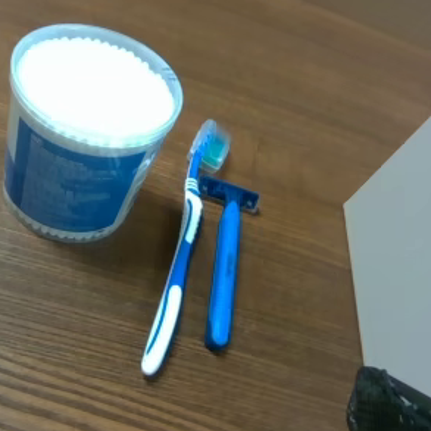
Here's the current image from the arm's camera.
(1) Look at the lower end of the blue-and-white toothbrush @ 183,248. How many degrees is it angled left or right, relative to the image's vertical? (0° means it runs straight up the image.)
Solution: 13 deg left
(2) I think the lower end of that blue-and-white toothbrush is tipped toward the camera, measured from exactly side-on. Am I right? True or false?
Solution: true
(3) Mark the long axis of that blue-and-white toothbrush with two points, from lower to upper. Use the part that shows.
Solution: 154,378 and 211,121
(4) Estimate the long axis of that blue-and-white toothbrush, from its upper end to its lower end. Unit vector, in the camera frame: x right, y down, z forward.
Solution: x=-0.13, y=0.72, z=-0.68
